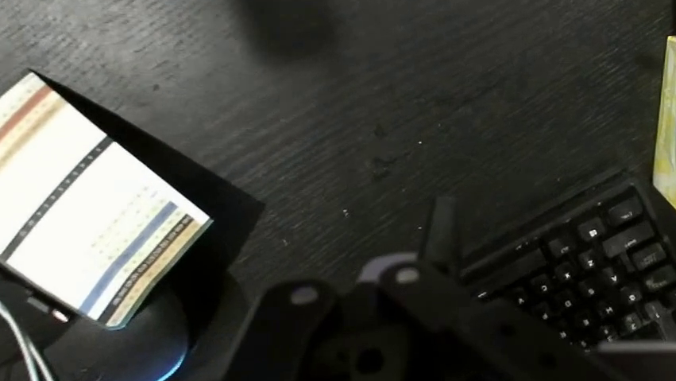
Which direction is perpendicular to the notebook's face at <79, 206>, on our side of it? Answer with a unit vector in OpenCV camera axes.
(-0.25, 0.05, -0.97)
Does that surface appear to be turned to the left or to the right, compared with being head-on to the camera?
To the left.
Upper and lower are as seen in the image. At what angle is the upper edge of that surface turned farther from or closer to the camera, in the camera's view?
5 degrees closer to the camera.
